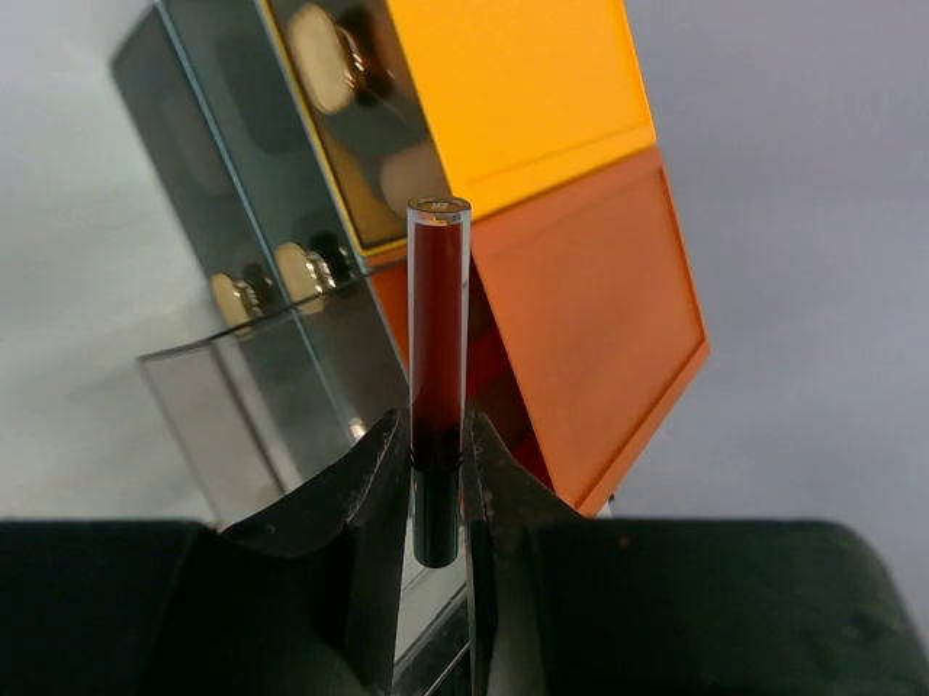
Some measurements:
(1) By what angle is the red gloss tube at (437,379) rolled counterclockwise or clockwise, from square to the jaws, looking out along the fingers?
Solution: 2° clockwise
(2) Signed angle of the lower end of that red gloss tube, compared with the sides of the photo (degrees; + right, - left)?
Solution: -1
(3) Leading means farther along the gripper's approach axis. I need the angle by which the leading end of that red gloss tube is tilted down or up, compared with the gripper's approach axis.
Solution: 69° up
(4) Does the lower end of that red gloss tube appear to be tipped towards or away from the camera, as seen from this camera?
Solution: Away
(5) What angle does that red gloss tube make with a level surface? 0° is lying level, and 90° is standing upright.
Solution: 25°
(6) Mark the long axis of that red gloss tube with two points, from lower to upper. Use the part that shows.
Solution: (435,566) and (440,197)
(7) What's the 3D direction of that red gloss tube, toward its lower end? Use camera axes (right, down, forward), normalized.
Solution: [-0.03, 0.88, 0.47]
